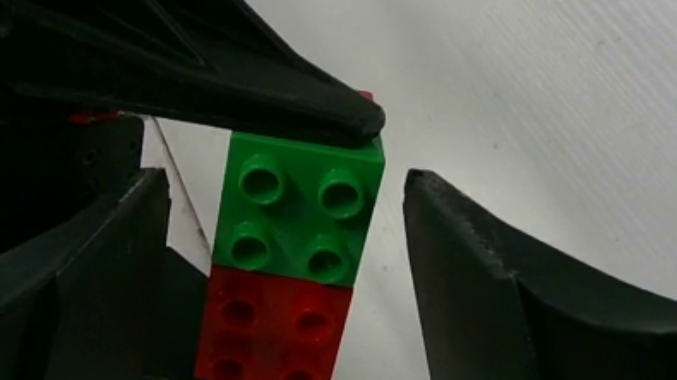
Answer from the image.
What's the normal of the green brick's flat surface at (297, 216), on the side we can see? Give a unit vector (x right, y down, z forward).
(0.01, 0.45, -0.89)

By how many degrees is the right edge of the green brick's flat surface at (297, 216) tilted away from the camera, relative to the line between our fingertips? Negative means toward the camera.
-3

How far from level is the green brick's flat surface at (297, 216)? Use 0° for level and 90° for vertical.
43°

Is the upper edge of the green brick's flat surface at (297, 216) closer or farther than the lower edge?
closer

